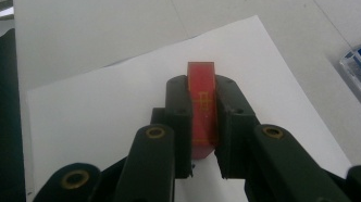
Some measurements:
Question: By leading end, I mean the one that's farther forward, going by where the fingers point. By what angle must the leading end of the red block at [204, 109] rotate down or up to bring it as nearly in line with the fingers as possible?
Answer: Turn it 45 deg down

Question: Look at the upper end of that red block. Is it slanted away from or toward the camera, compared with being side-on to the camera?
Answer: Away

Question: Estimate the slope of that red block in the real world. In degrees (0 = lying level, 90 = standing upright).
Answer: 2 deg

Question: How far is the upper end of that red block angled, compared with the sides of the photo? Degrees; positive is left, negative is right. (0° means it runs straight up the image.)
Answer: 4

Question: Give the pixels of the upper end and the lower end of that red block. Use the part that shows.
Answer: [201, 62] and [207, 159]

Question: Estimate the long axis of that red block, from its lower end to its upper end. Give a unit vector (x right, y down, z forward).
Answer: (-0.02, -0.92, 0.39)

